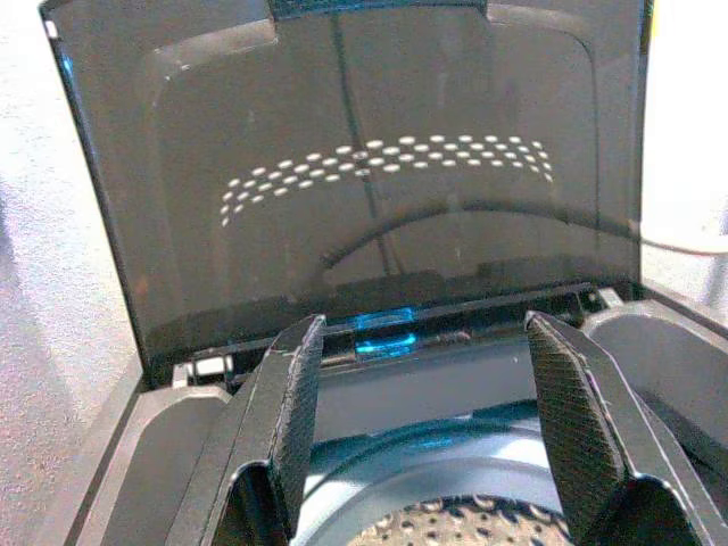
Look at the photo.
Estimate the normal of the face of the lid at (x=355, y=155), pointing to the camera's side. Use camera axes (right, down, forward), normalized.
(0.17, 0.33, -0.93)

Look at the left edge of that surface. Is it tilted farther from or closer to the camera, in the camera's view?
closer

